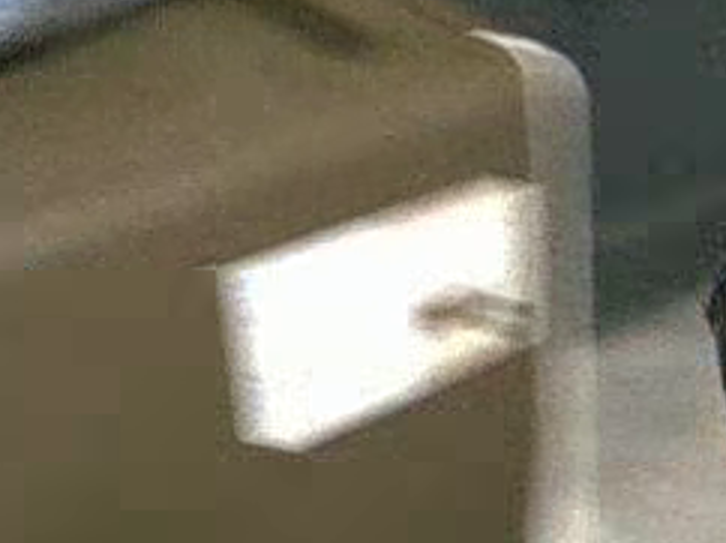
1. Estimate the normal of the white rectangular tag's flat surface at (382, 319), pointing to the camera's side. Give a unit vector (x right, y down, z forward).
(0.63, 0.22, -0.75)
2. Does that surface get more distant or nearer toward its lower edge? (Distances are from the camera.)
more distant
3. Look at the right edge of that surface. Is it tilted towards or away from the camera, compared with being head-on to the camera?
away
